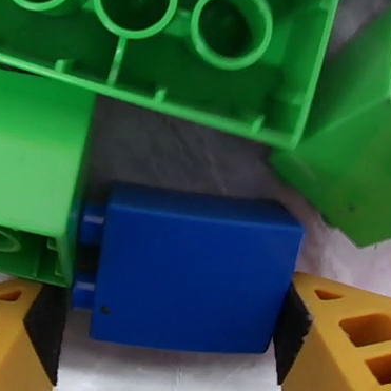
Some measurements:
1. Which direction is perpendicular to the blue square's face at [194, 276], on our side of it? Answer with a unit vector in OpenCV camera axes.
[0.13, 0.31, -0.94]
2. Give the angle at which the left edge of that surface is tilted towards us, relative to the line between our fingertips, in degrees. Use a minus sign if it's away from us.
4
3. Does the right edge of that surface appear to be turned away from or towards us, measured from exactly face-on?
away from us
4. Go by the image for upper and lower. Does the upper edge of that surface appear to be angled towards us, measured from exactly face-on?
yes
